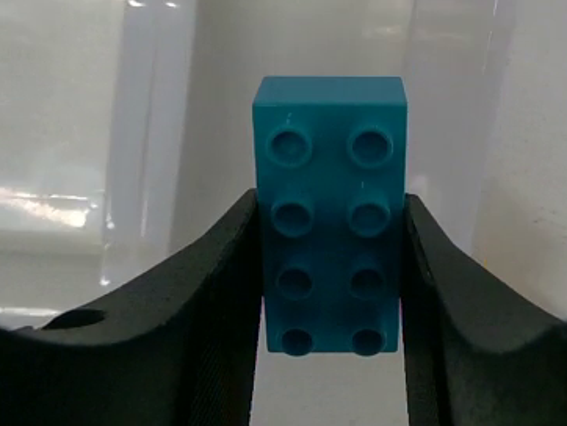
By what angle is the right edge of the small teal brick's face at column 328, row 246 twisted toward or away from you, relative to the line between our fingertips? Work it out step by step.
Normal (right, down, forward): (-0.09, 0.41, -0.91)
Line between the fingertips: (0.99, 0.02, -0.13)
Result: 2 degrees away.
